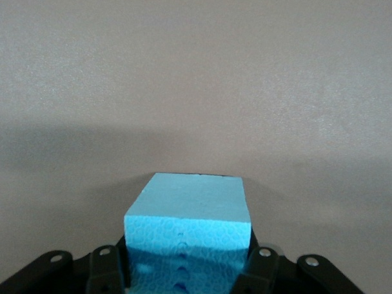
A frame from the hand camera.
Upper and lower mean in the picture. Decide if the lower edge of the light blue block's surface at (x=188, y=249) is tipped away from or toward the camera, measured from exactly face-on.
Away from the camera
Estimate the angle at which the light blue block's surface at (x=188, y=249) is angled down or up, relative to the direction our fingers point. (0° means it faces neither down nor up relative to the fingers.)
7° down
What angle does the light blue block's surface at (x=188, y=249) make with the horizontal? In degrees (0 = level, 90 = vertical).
9°
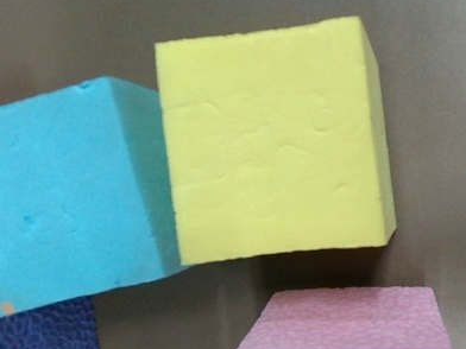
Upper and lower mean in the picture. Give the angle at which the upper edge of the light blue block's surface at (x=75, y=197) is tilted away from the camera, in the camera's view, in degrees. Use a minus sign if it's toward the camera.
-3
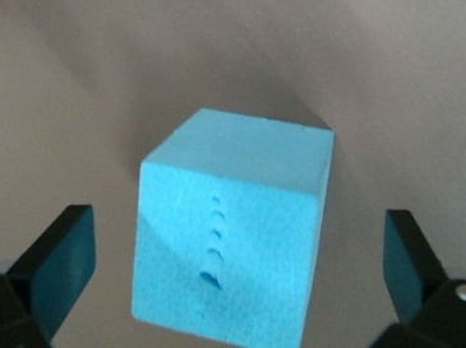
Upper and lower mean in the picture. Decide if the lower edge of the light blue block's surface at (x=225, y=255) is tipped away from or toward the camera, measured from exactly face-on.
Away from the camera
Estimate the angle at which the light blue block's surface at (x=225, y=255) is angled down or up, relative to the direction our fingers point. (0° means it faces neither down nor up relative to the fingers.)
5° down
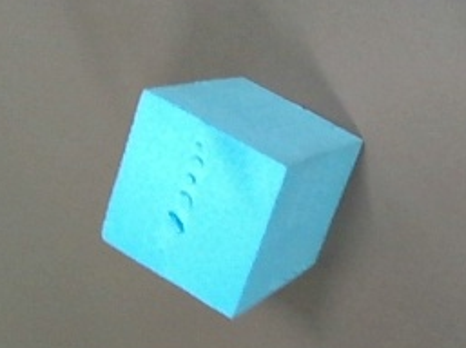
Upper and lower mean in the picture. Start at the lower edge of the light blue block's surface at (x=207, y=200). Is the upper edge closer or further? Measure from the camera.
Closer
